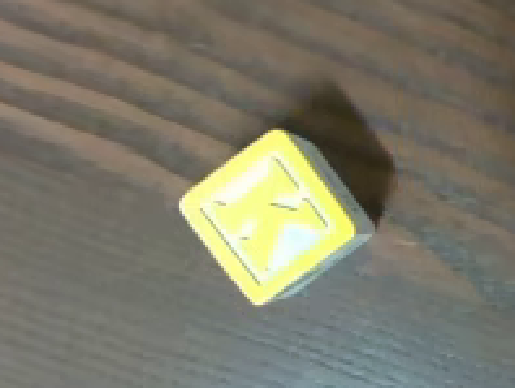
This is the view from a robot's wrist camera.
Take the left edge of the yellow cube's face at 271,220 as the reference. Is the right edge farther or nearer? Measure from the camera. Nearer
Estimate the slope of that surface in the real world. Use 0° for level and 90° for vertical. 1°
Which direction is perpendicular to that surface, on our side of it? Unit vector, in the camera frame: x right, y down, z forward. x=-0.25, y=-0.05, z=-0.97
